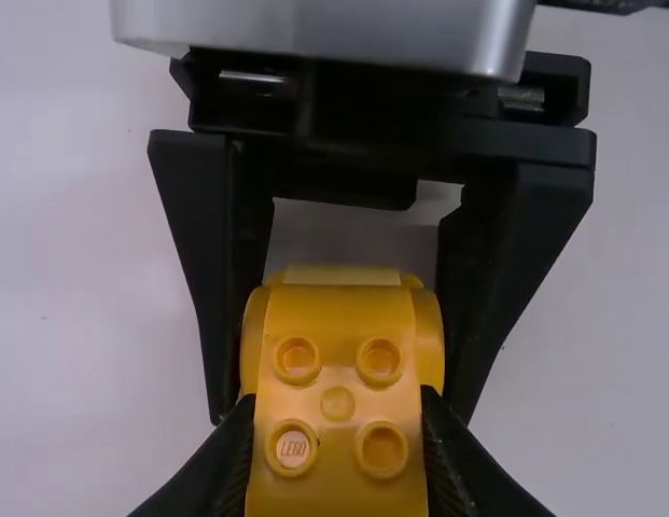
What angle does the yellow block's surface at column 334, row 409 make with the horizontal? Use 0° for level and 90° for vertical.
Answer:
2°
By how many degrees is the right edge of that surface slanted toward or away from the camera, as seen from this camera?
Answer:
away from the camera by 1°
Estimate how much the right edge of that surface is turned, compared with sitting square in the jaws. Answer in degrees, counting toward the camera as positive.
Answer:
-1
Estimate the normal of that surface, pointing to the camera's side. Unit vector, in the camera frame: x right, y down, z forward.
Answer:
[0.02, -0.47, -0.88]
